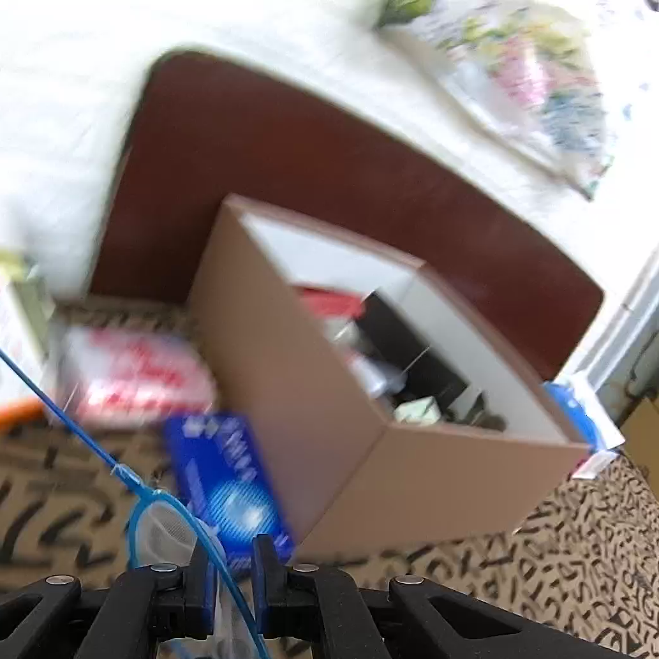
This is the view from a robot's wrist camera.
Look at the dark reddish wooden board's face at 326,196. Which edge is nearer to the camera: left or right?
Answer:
the left edge
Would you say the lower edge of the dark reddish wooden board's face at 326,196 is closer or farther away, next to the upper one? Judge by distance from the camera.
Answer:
farther away
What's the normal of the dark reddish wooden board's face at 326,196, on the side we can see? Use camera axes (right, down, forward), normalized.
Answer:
[0.43, 0.53, -0.73]
